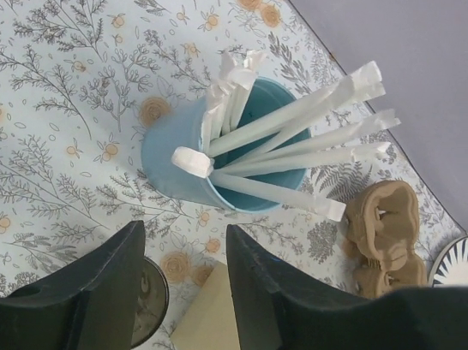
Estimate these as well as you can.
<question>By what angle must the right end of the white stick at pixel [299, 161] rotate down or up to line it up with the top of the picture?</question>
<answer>turn it 8° down</answer>
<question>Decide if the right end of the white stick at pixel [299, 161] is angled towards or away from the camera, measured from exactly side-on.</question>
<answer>towards</answer>
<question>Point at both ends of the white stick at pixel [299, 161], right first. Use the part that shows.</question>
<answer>[390, 148] and [221, 173]</answer>
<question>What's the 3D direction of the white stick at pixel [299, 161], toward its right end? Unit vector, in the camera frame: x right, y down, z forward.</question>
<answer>(0.84, -0.11, -0.53)</answer>
